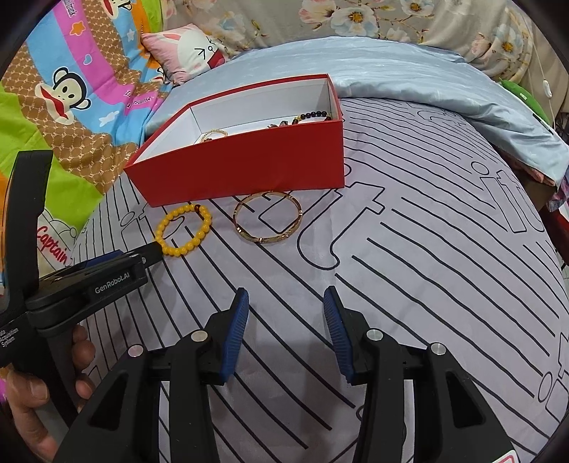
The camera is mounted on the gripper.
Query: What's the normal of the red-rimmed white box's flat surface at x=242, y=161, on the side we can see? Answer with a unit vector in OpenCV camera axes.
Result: [-0.09, 0.81, -0.57]
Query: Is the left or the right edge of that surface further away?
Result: The left edge.
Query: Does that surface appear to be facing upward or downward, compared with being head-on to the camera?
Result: Downward.
